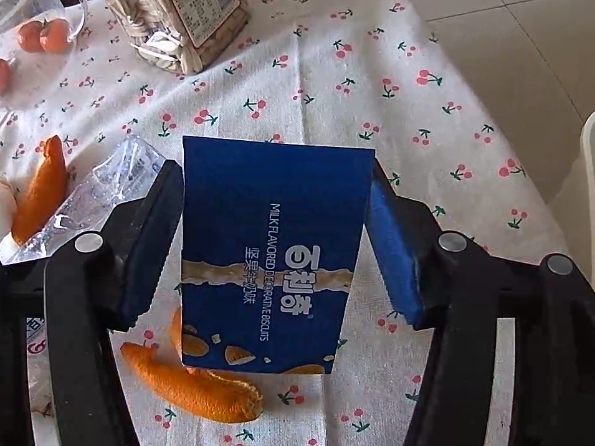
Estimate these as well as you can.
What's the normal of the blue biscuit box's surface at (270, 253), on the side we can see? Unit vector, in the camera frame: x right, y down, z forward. x=0.06, y=0.40, z=-0.91
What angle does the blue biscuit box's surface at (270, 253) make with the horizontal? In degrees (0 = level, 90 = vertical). 47 degrees
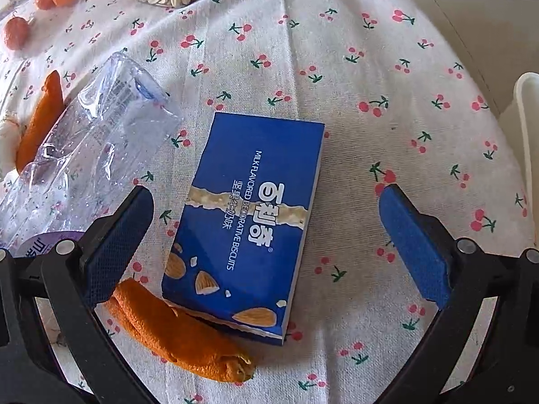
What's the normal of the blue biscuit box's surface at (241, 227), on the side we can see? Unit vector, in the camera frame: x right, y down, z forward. x=-0.18, y=-0.20, z=-0.96
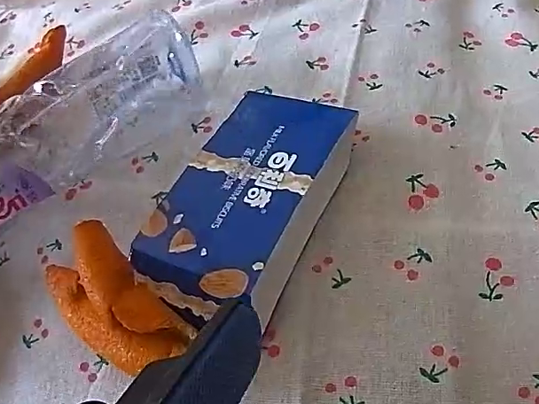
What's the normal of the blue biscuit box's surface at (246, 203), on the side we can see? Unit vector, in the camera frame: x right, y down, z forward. x=-0.24, y=-0.63, z=-0.74
